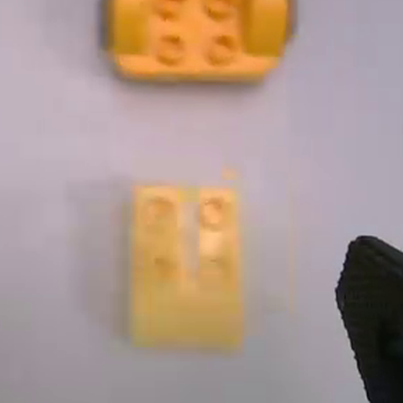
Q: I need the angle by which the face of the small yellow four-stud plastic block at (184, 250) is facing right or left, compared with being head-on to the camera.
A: right by 7°
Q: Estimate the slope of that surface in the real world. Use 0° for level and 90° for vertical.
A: 1°
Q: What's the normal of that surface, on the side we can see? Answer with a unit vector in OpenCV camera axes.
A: x=0.15, y=-0.06, z=-0.99
